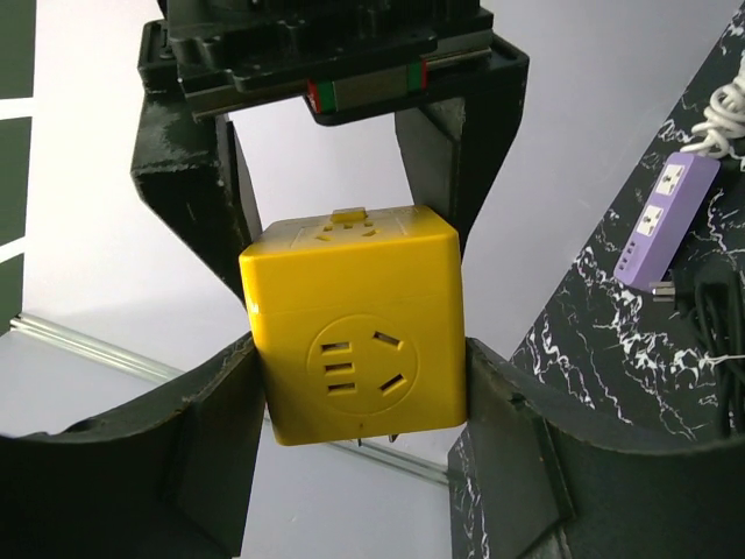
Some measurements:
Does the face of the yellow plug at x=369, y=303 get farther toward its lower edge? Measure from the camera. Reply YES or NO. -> YES
